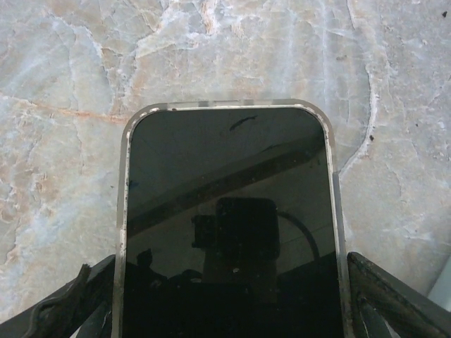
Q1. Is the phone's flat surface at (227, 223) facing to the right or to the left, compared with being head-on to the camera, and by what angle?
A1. Left by 1 deg

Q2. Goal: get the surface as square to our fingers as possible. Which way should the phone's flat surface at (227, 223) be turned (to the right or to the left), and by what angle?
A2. 0 deg

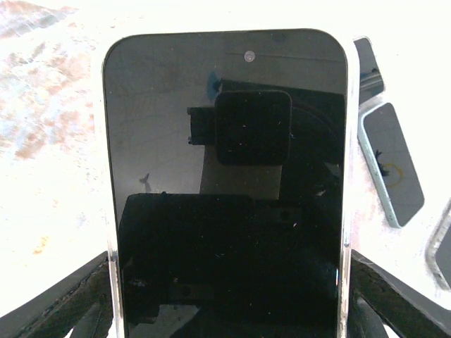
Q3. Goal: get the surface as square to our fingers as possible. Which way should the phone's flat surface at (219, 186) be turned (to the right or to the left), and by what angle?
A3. Turn it right by 1 deg

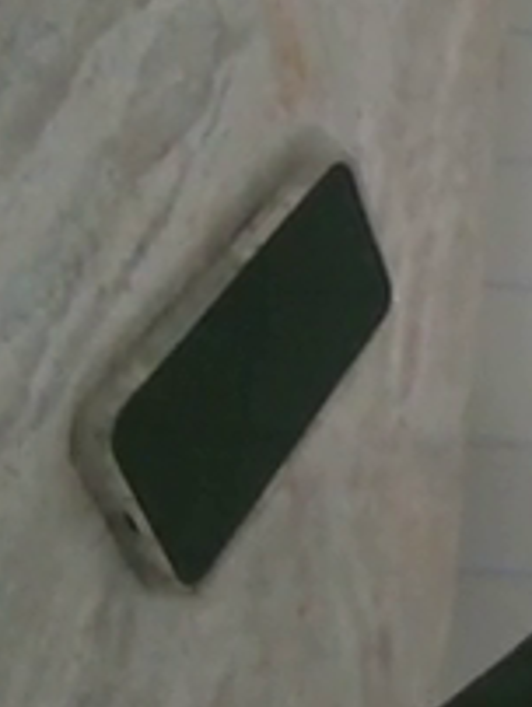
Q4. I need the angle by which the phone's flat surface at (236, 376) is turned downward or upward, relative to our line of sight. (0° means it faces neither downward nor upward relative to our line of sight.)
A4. Down by 5 deg

